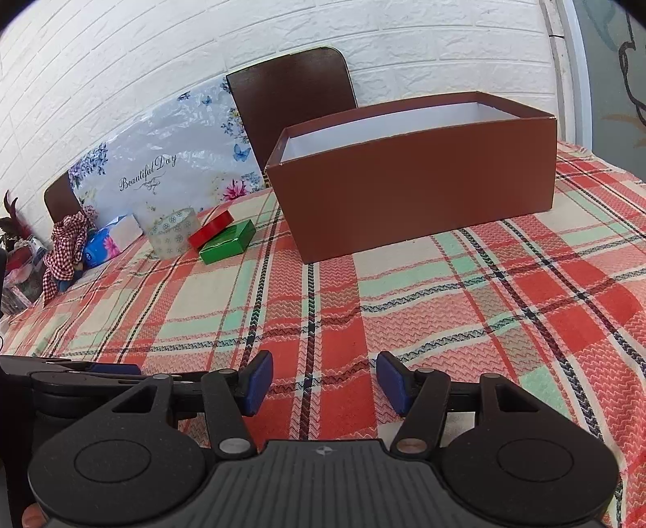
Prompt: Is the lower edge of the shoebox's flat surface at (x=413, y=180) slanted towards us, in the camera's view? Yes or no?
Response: no

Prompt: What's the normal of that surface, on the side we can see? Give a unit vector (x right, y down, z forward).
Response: [0.03, 0.62, -0.79]

